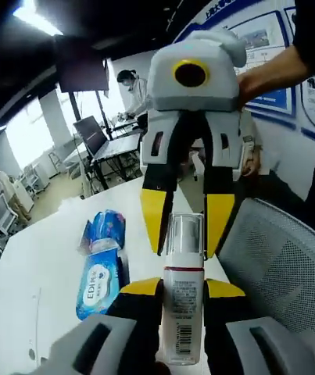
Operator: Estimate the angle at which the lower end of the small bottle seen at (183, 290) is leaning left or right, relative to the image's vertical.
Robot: Left by 1 degree
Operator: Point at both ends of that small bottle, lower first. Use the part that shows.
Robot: (182, 364) and (184, 213)
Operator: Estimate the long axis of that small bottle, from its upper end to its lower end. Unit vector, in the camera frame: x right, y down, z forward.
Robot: x=-0.10, y=0.80, z=-0.59
